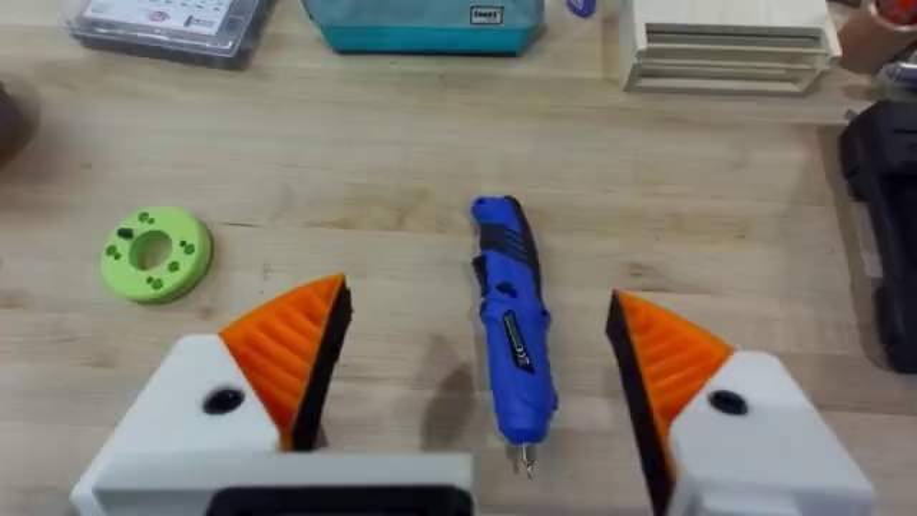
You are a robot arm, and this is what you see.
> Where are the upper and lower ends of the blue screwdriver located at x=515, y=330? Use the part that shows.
x=497, y=195 and x=534, y=477
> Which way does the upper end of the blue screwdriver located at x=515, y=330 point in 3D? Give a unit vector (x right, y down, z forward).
(-0.08, -0.91, 0.40)
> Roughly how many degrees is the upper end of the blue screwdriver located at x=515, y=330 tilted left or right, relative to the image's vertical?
7° left
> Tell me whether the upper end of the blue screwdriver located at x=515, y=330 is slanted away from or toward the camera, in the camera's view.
Away
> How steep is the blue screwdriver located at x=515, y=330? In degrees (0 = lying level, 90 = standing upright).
2°
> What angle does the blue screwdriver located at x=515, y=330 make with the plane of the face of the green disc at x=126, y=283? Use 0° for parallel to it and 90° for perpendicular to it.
3°
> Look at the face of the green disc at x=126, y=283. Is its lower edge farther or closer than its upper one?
Closer
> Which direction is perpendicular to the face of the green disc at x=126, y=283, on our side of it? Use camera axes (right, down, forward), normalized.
(-0.03, -0.34, -0.94)
